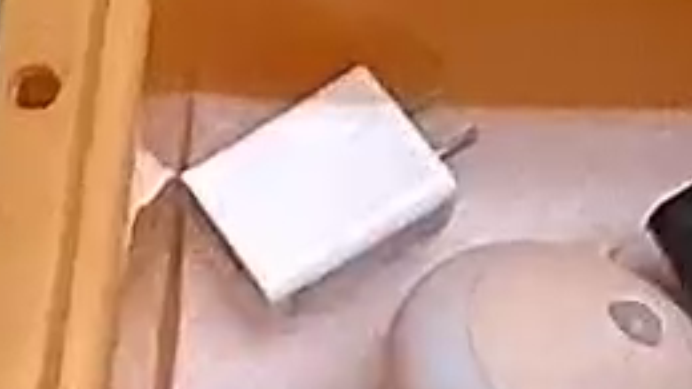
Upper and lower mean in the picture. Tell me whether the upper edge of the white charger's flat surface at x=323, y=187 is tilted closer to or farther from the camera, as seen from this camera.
farther from the camera
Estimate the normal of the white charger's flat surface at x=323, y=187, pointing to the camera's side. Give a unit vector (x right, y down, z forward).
(0.08, -0.37, -0.93)
